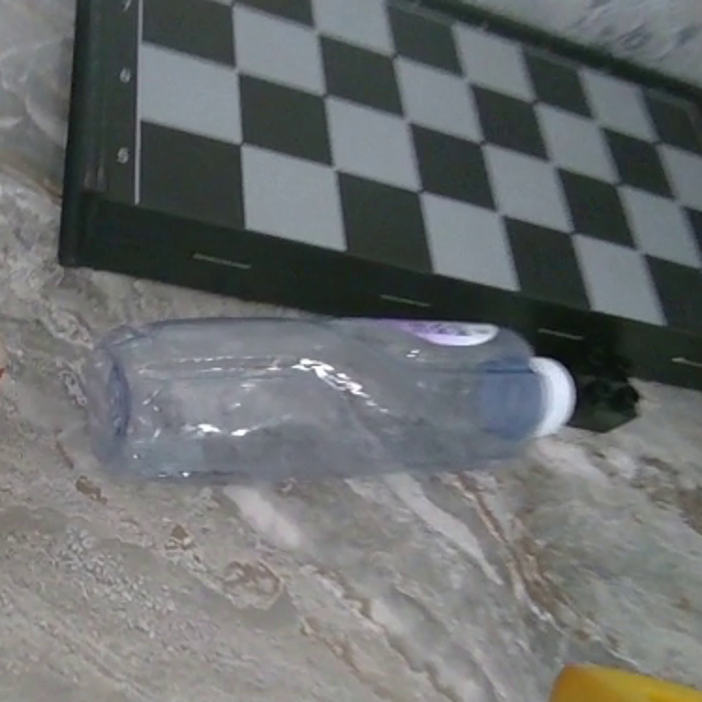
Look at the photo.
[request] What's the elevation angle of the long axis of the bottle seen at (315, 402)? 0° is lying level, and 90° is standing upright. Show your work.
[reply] Ends: left (85, 407); right (573, 397)
Axis, right to left (right, down, forward): [-0.84, -0.02, -0.54]
Up: [0.51, -0.48, -0.71]
Result: 2°.
